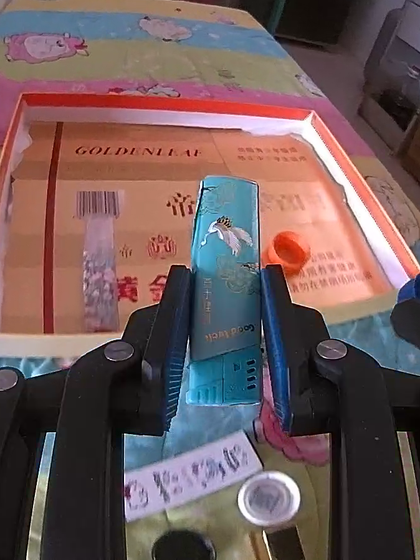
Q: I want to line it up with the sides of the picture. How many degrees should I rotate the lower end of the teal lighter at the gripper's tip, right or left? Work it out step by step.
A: Ends: lower (227, 405); upper (223, 175)
Result: turn it left by 1°
